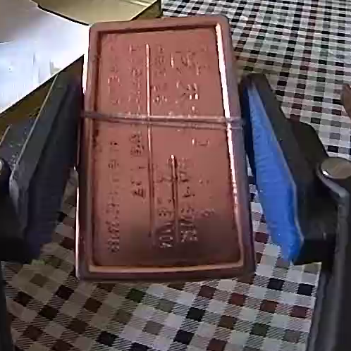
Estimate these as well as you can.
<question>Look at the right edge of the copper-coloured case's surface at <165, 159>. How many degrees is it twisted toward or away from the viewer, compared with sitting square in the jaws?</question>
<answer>toward by 4 degrees</answer>
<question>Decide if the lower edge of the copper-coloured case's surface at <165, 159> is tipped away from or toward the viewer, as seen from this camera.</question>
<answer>toward</answer>
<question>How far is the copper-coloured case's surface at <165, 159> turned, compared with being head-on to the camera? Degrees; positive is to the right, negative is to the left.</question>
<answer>-3</answer>
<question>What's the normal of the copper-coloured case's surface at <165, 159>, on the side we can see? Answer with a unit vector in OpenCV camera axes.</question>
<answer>[-0.04, -0.23, -0.97]</answer>
